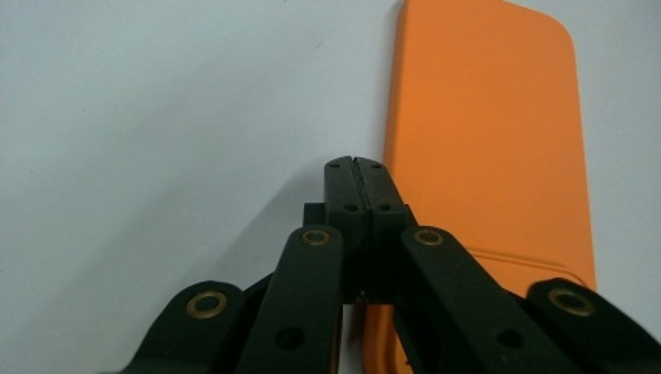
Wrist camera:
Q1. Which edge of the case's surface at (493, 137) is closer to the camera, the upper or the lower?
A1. Lower.

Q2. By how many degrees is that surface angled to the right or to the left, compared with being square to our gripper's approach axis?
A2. 13 degrees right.

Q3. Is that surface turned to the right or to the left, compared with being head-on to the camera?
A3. Right.

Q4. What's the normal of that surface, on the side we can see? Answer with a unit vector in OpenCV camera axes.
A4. (0.19, -0.27, -0.94)

